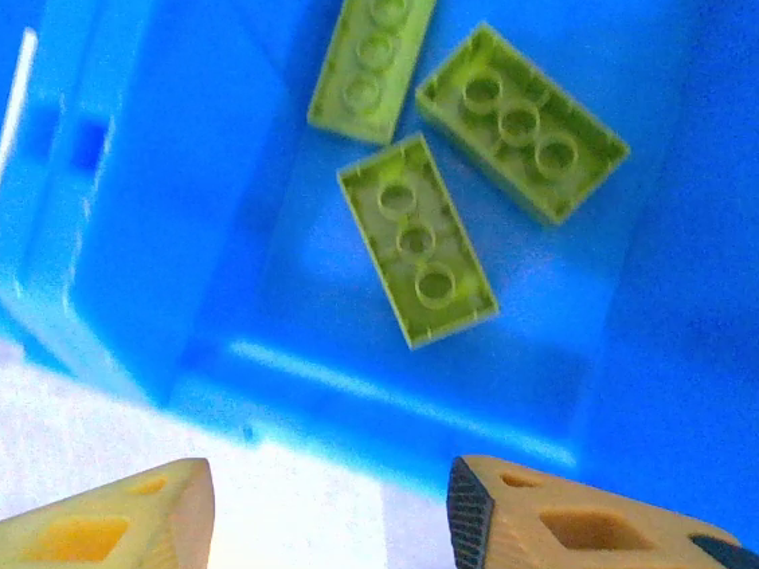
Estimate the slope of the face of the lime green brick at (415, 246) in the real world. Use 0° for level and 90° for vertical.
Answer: 2°
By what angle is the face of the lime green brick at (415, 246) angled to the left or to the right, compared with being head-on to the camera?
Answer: left by 1°
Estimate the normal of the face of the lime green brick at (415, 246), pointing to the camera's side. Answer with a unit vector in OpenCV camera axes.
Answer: [-0.09, -0.03, -1.00]
